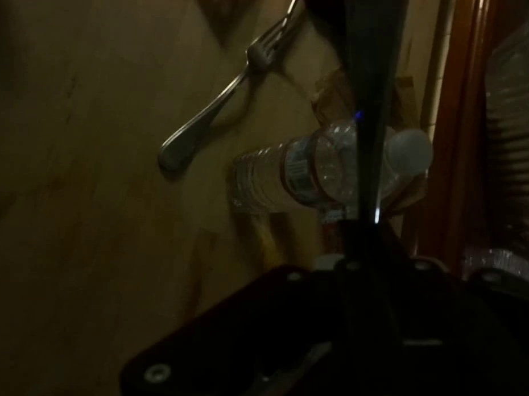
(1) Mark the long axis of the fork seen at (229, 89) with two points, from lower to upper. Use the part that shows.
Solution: (161, 169) and (302, 5)
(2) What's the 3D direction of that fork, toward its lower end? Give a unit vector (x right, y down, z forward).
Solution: [-0.53, 0.76, -0.39]
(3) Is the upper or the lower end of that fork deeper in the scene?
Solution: upper
